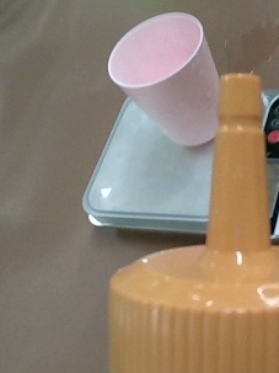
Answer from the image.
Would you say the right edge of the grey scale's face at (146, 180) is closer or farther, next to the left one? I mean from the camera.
Closer

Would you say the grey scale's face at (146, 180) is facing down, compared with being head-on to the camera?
No

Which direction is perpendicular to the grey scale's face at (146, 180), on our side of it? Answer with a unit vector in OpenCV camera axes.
x=-0.51, y=-0.50, z=-0.70

